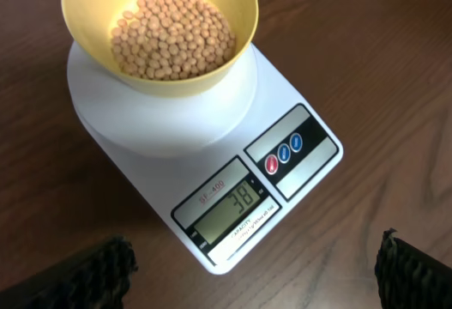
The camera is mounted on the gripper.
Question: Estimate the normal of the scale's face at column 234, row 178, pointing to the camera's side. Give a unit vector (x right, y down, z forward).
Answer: x=0.14, y=-0.18, z=-0.97

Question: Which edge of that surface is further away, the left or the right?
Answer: the right edge

